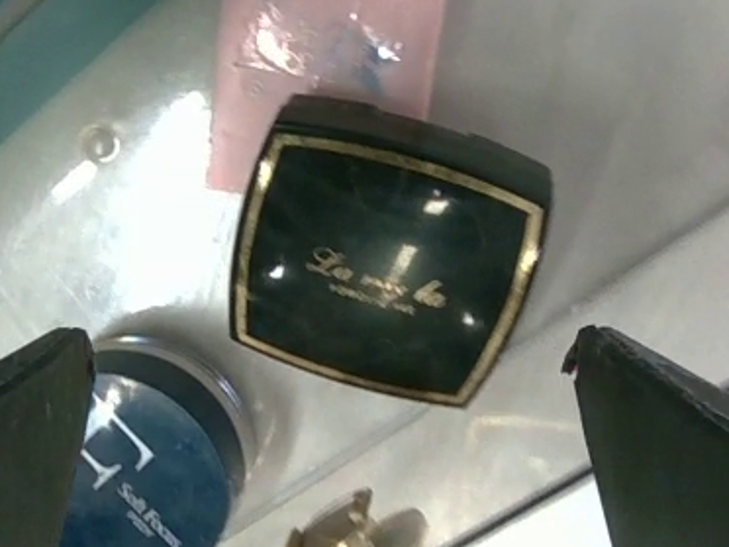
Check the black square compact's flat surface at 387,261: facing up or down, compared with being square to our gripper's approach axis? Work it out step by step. Normal (right, down, forward): (-0.16, 0.49, -0.86)
Fingers: (-0.02, -0.79, 0.61)
Result: up
